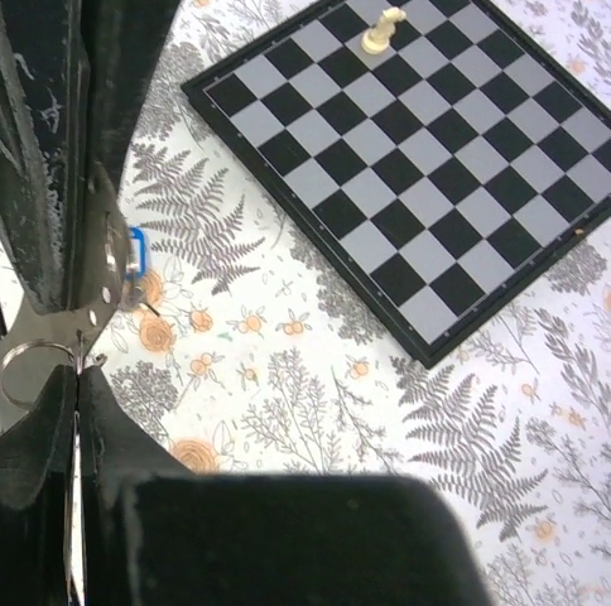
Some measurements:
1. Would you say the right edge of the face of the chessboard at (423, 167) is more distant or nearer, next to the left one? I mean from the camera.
more distant
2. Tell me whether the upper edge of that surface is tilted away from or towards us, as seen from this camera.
away
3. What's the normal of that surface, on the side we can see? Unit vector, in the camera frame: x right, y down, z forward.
(0.40, -0.28, -0.87)
